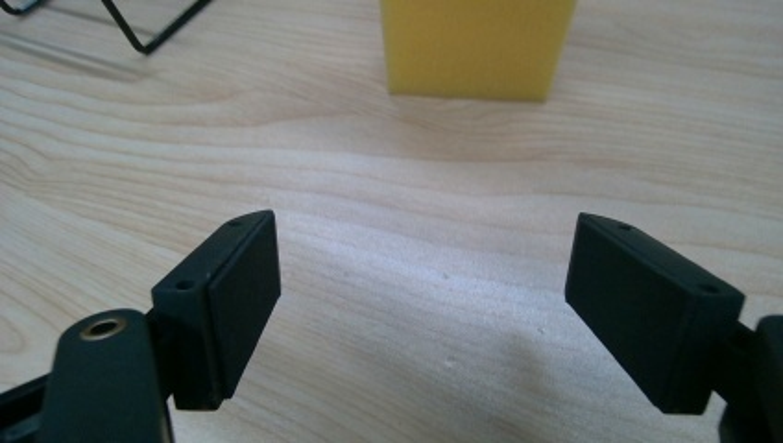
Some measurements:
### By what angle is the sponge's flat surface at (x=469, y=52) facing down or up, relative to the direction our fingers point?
down by 42°

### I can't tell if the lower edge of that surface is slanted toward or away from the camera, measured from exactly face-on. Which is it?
away

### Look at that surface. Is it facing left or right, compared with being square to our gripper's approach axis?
left

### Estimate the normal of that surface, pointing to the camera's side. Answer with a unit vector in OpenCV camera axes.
(-0.16, 0.85, -0.50)

